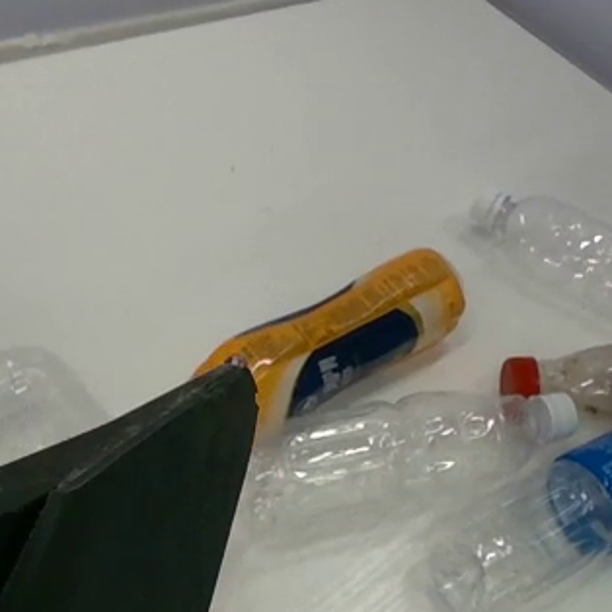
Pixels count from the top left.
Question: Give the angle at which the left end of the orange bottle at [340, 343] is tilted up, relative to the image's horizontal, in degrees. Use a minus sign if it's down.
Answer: -28

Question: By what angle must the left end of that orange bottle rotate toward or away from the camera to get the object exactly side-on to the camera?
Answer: turn it away from the camera by 28°

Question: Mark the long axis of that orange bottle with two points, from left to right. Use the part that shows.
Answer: [212, 410] and [460, 280]

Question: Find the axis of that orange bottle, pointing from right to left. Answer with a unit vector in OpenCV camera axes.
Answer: [-0.81, 0.39, -0.45]

